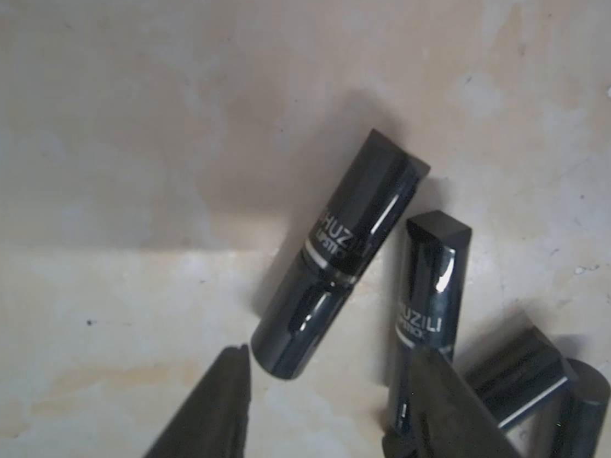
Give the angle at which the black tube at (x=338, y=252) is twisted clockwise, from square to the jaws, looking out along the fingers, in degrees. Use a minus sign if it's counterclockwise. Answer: 32
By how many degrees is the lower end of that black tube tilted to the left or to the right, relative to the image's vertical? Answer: left by 31°
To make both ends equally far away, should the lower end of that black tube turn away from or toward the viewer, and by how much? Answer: turn it toward the viewer by 23°
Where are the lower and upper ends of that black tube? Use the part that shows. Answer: (x=266, y=371) and (x=401, y=147)
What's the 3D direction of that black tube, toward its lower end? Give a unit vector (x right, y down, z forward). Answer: x=-0.50, y=0.79, z=0.36
